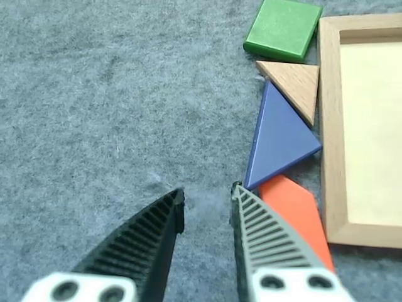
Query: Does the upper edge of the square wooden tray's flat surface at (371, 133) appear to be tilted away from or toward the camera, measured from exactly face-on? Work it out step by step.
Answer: Normal (right, down, forward): x=-0.18, y=-0.24, z=-0.96
Result: away
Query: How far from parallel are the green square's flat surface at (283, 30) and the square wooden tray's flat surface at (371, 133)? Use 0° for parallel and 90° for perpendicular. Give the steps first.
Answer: Normal (right, down, forward): x=-0.20, y=-0.25, z=-0.95
Other normal: x=-0.18, y=-0.24, z=-0.96
Result: 1°
